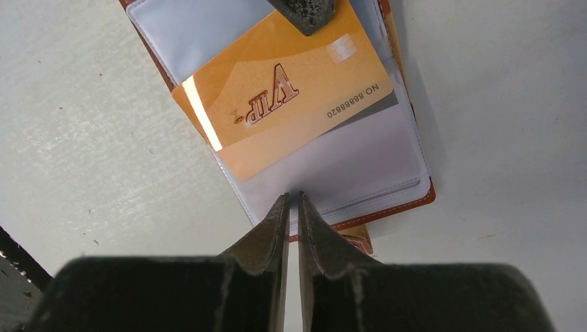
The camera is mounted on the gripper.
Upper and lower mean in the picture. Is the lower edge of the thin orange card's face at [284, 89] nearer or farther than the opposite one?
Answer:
Farther.
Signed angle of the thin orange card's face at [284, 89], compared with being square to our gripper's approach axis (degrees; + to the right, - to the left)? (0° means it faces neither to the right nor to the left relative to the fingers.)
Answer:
-2
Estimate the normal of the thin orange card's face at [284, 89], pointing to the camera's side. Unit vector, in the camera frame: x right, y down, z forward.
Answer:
x=-0.03, y=0.47, z=-0.88
